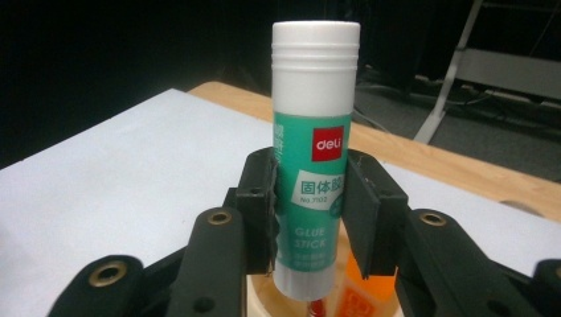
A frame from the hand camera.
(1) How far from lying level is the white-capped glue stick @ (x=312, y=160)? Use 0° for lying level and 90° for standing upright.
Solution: 68°
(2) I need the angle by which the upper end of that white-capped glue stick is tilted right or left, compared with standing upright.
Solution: Left by 1°
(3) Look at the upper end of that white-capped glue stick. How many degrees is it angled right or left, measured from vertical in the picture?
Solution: Right by 4°
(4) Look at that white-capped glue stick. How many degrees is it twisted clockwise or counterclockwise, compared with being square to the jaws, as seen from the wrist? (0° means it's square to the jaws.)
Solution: Clockwise by 1°
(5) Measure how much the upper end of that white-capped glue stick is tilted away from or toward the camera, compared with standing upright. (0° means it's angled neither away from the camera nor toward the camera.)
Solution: Away by 22°
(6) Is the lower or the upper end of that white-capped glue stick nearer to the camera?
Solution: Upper
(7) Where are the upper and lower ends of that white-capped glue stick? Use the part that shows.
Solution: (x=320, y=22) and (x=303, y=300)
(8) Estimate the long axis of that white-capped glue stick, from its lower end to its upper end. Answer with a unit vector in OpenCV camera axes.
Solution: (0.03, -0.95, -0.30)
